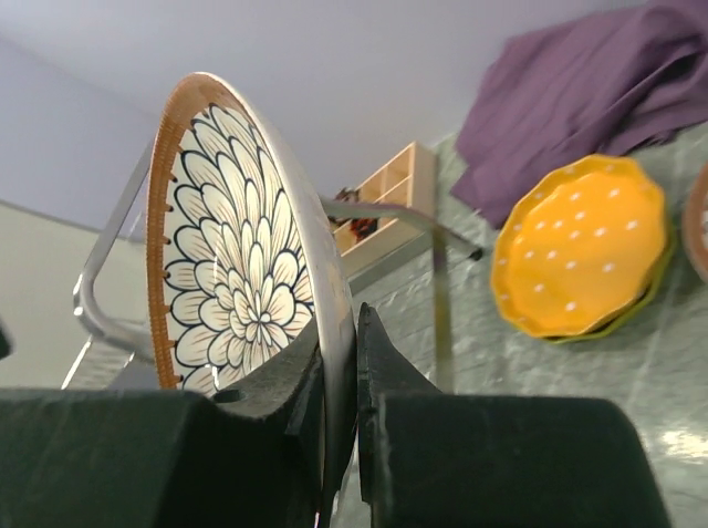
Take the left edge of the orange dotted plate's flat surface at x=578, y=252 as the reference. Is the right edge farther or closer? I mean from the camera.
Closer.
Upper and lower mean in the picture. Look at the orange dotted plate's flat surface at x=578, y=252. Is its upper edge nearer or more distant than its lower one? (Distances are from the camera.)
More distant.
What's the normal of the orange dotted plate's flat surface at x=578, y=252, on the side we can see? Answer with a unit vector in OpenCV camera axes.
(-0.86, -0.34, -0.39)
